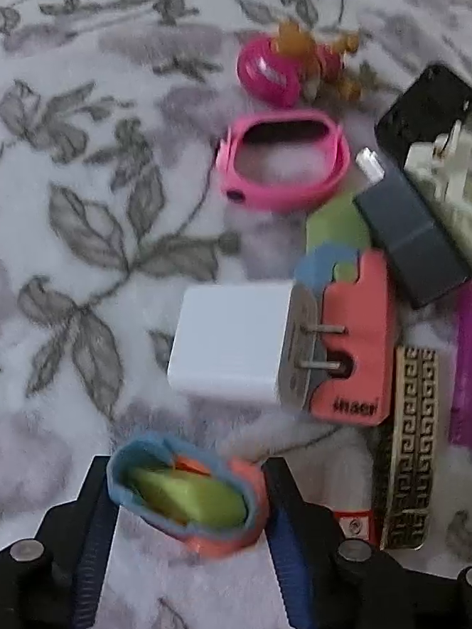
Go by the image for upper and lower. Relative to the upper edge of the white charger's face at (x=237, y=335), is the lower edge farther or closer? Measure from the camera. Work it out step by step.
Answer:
Normal (right, down, forward): x=-0.47, y=-0.35, z=-0.81
Result: closer
